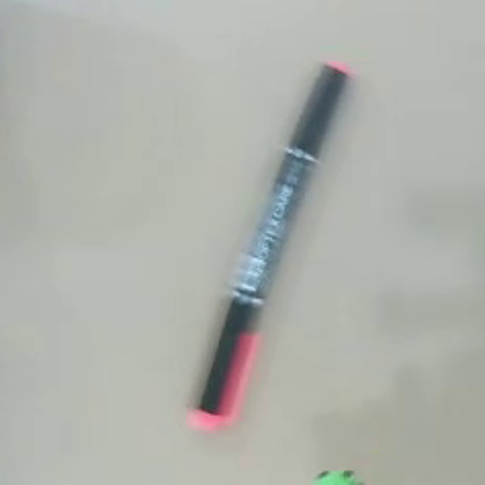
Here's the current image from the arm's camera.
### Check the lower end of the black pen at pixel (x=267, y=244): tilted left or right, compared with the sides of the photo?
left

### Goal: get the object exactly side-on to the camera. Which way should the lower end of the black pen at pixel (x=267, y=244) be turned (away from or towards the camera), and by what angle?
turn it towards the camera by 5°

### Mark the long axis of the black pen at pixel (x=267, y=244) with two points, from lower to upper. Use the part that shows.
(x=208, y=431) and (x=338, y=63)

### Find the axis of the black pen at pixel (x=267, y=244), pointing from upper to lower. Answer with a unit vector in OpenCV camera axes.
[-0.33, 0.94, 0.08]

